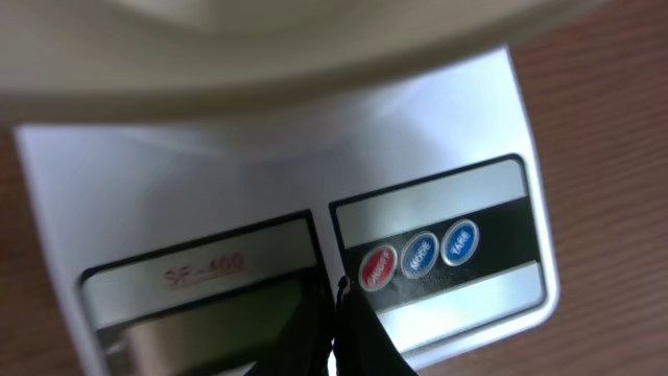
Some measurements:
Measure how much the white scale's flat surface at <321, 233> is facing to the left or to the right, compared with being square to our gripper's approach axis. Right by 10 deg.
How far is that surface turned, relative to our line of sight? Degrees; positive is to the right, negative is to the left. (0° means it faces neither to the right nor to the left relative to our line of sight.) 7
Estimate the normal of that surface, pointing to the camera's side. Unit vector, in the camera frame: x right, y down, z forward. [0.16, 0.06, -0.99]
